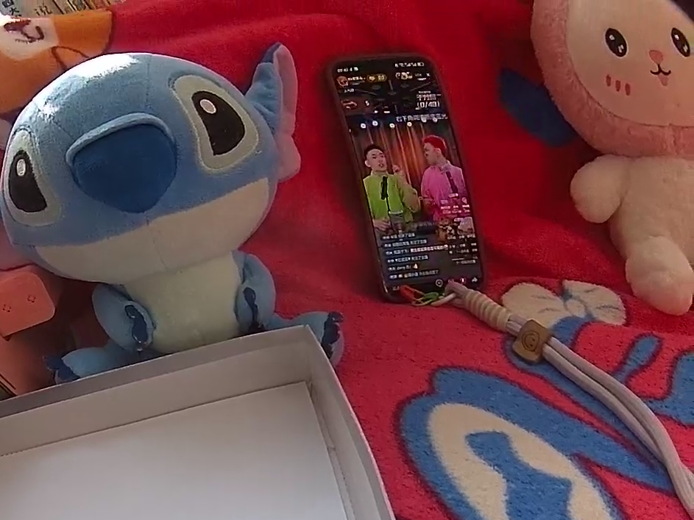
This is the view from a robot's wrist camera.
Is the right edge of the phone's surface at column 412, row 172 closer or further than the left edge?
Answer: further
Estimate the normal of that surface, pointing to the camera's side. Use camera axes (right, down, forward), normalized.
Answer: (0.13, 0.02, -0.99)
